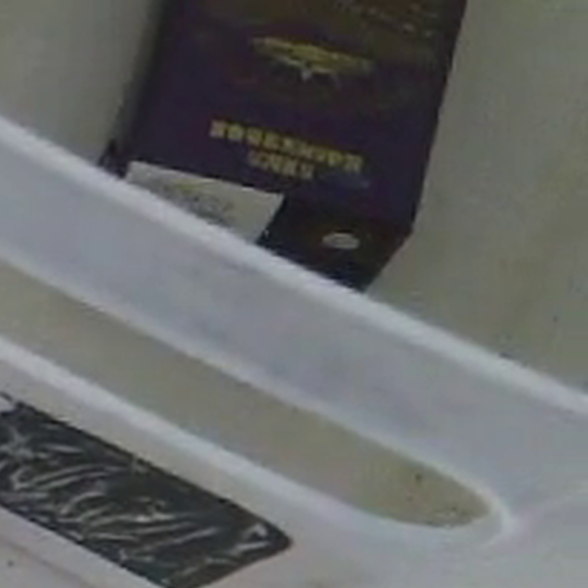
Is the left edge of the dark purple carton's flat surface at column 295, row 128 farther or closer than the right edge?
closer

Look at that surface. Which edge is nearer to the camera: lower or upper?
the lower edge

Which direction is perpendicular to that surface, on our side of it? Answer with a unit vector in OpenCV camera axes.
(0.27, -0.37, -0.89)

